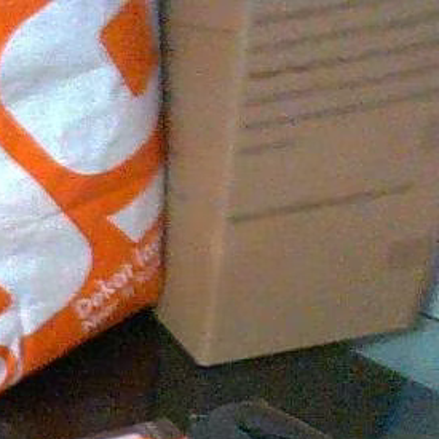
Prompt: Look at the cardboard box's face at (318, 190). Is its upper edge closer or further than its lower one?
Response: Closer

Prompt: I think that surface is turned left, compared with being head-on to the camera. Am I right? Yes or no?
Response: No

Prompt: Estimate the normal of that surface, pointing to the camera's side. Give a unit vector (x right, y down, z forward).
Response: (0.46, 0.40, -0.79)

